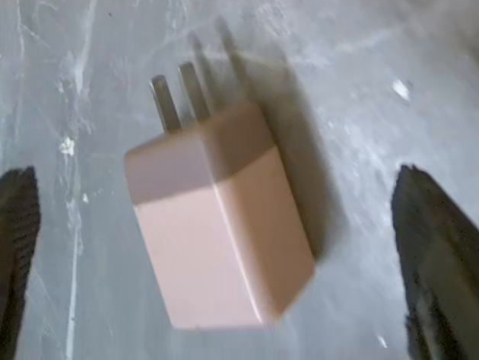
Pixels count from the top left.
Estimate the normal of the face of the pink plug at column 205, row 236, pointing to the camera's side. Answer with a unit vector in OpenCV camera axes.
[-0.53, 0.36, -0.77]

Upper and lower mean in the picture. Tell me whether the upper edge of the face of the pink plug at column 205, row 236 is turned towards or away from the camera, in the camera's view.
Towards

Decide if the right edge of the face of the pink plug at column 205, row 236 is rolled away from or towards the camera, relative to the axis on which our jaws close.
Towards

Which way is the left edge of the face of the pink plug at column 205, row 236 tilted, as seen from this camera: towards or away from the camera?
Away

